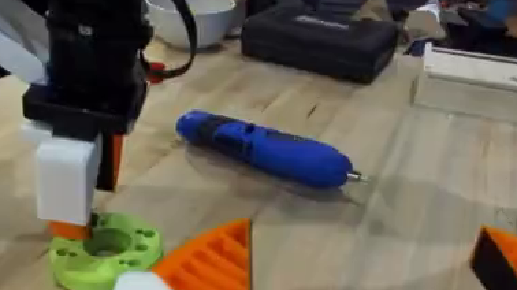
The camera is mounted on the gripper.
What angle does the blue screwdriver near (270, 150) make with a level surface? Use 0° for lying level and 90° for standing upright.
2°
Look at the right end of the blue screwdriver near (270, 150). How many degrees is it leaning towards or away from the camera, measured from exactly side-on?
towards the camera by 25°
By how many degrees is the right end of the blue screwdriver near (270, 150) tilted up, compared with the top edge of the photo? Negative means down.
-18
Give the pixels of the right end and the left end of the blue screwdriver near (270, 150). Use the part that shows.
(362, 180) and (178, 120)
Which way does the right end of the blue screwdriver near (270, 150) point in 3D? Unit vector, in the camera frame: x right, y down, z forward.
[0.86, 0.27, -0.43]
